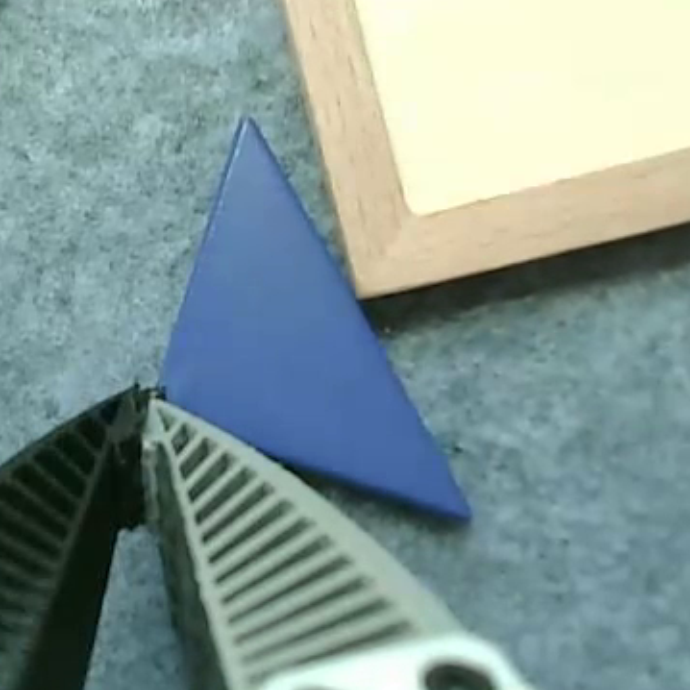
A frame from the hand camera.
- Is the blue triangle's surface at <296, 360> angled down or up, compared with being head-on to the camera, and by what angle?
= Up by 1 degree
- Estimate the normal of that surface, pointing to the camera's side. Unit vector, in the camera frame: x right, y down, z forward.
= [0.04, -0.03, -1.00]
